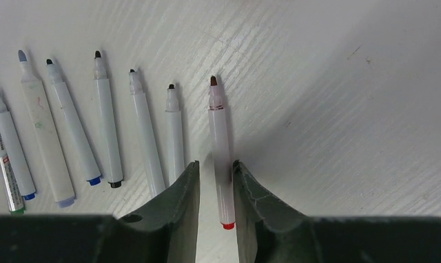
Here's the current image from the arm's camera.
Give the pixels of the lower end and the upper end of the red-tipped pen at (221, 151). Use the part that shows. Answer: (229, 228) and (213, 75)
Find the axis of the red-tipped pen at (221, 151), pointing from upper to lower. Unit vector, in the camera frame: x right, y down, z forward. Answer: [0.10, 0.97, 0.24]
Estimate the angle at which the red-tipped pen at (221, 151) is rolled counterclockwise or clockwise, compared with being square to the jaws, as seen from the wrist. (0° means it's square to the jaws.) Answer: counterclockwise by 7 degrees
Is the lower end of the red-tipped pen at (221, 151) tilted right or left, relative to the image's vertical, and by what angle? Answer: right by 6 degrees
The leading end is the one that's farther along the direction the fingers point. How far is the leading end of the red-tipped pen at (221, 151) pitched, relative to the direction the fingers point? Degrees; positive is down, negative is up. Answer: -54
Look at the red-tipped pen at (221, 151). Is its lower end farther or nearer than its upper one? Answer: farther
